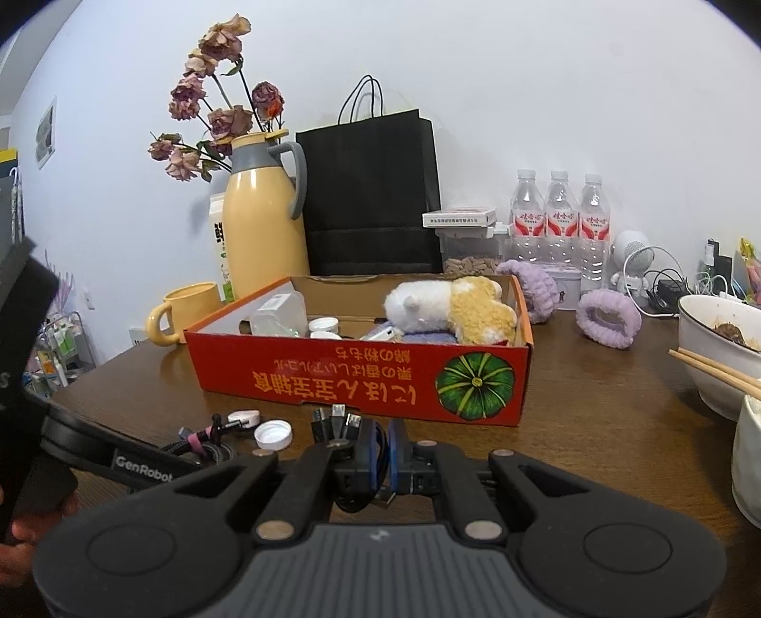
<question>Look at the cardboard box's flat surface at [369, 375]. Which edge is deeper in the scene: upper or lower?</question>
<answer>lower</answer>
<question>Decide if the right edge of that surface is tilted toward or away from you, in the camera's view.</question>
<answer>toward</answer>
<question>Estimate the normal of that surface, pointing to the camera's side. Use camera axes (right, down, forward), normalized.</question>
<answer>(-0.29, 0.36, -0.89)</answer>
